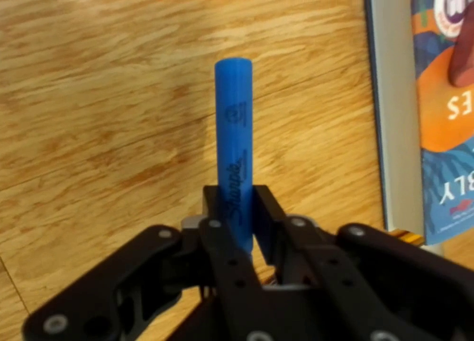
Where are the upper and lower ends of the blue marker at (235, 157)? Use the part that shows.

(231, 58) and (240, 254)

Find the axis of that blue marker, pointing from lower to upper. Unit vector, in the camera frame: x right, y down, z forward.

x=-0.04, y=-0.99, z=-0.10

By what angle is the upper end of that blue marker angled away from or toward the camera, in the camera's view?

4 degrees toward

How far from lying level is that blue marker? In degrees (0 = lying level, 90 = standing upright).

7 degrees

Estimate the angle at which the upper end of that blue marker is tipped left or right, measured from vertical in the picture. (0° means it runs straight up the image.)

3 degrees left

